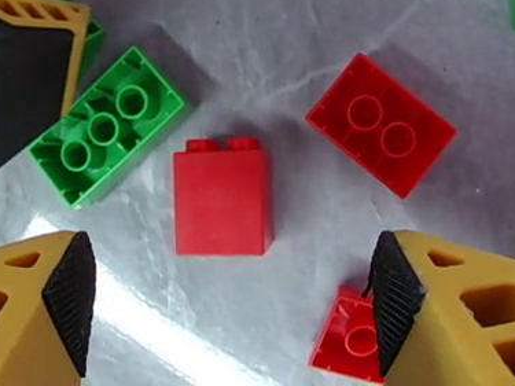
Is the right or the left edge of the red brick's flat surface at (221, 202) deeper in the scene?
Left.
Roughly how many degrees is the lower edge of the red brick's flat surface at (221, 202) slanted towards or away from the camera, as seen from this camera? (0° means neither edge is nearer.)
5° away.
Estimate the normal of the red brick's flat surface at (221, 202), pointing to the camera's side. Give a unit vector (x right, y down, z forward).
x=-0.13, y=0.07, z=-0.99
